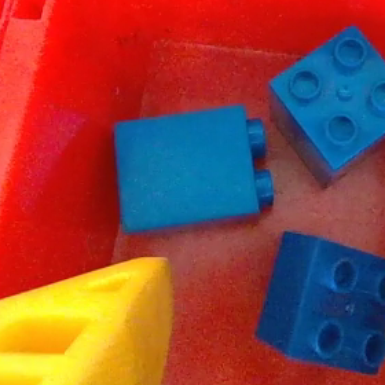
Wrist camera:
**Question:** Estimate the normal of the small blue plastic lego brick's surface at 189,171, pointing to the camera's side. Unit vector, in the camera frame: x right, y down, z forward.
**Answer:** [-0.13, -0.09, -0.99]

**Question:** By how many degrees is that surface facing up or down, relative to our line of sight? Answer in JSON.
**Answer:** {"direction": "up", "degrees": 7}

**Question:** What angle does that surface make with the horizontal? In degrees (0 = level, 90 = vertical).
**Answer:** 2°

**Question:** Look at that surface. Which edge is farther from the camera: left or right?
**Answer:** The left edge

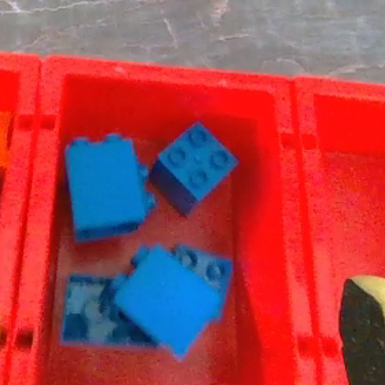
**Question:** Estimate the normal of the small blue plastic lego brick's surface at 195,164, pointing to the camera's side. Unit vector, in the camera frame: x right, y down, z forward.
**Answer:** [0.19, -0.23, -0.95]

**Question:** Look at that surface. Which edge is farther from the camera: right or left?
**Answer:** The right edge

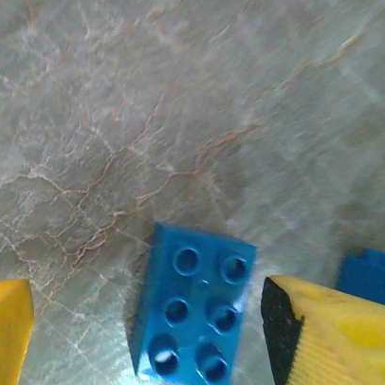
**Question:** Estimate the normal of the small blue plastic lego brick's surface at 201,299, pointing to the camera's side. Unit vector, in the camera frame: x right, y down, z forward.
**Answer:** [0.26, 0.03, -0.97]

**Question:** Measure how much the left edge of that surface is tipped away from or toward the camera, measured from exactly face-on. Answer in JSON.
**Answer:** {"direction": "toward", "degrees": 17}

